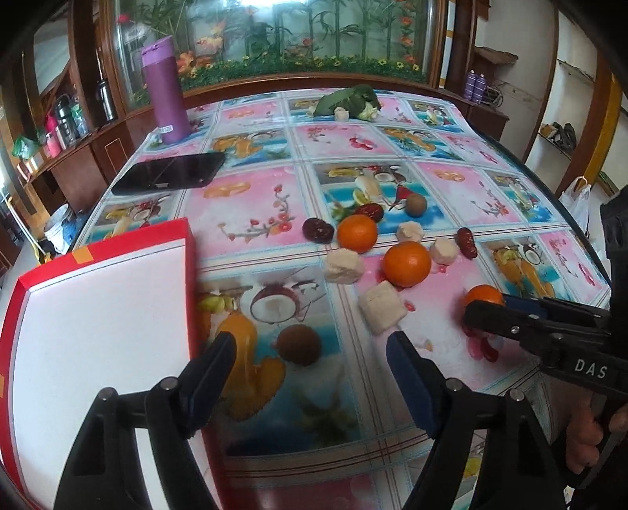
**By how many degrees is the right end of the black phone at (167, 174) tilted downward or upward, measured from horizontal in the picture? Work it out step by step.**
Ends: right (225, 167); left (110, 185)
Result: 9 deg up

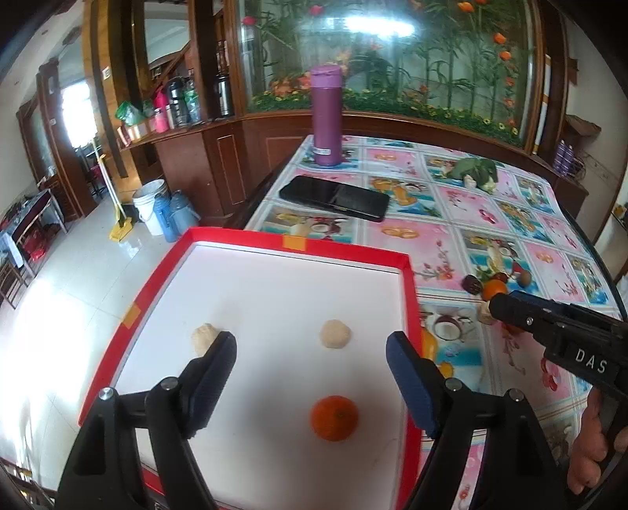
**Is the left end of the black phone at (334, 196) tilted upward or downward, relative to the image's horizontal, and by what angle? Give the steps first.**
Ends: left (280, 184); right (386, 210)
Result: 14 deg up

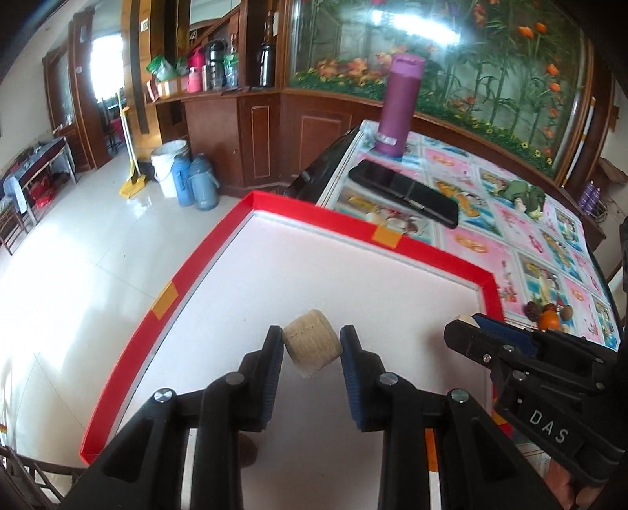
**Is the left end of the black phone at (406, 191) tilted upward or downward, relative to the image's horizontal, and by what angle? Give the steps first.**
Ends: left (350, 167); right (459, 220)
Result: 26 deg up

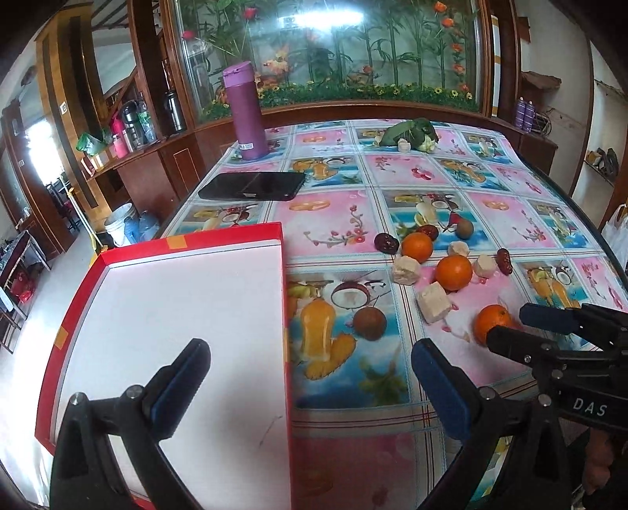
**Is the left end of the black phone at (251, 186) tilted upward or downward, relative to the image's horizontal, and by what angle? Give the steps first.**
Ends: left (198, 189); right (305, 186)
Result: 2 deg down

